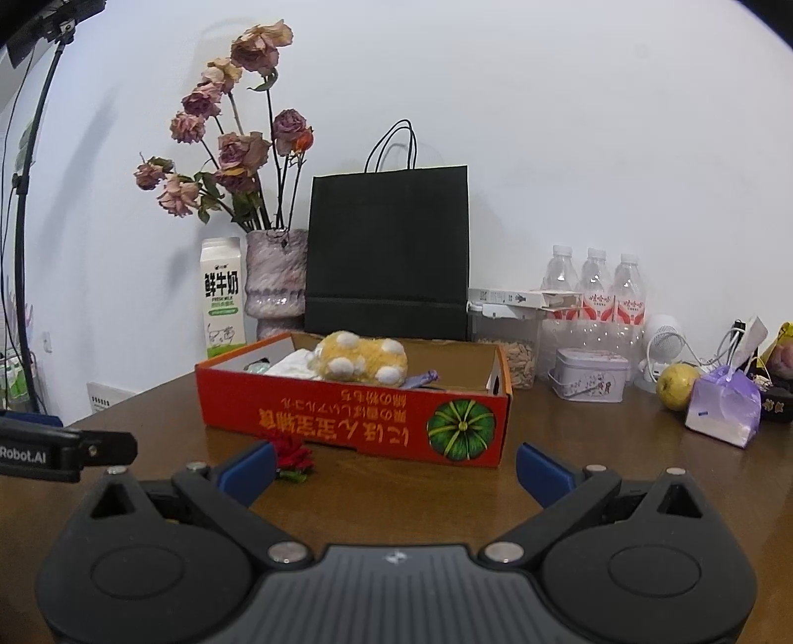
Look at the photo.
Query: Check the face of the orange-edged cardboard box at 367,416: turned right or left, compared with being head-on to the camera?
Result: Left.
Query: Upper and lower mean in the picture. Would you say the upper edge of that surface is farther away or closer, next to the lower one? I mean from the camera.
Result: Closer.
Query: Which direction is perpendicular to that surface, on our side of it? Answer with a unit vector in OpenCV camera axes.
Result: x=-0.22, y=0.17, z=-0.96
